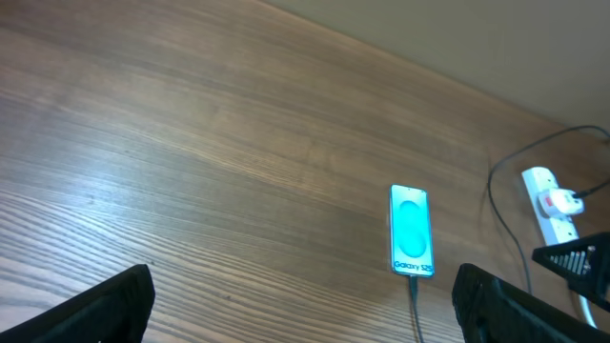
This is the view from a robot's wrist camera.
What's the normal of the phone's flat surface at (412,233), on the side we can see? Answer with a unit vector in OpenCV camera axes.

[0.25, -0.42, -0.87]

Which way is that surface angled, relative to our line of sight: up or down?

up

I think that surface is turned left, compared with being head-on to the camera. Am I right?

no

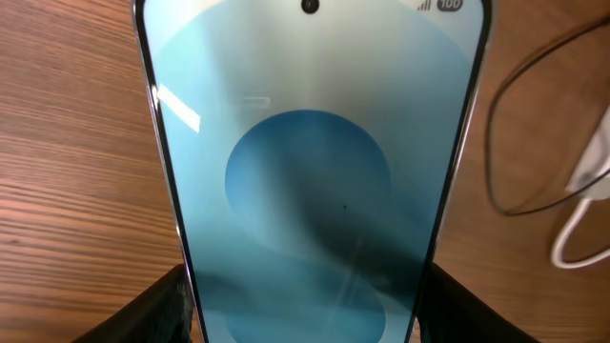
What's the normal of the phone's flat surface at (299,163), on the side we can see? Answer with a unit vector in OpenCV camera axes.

[0.03, 0.40, -0.92]

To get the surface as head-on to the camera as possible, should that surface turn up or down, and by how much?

turn it 22° up

